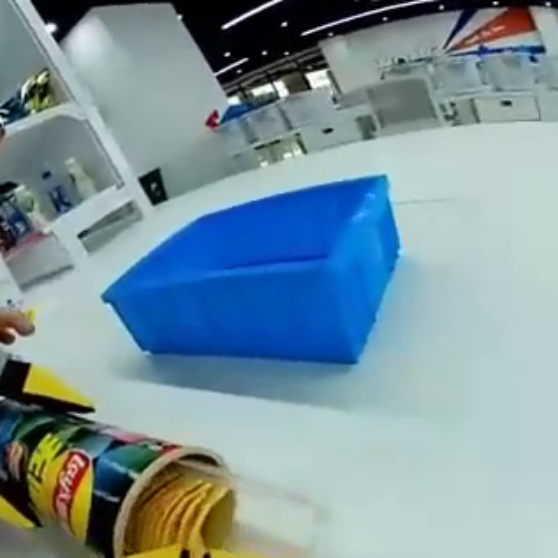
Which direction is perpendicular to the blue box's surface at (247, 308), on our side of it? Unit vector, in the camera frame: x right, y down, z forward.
x=-0.37, y=0.60, z=-0.71
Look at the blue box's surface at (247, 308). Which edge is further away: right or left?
Left.
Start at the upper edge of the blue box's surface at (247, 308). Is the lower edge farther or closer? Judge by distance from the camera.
Farther.
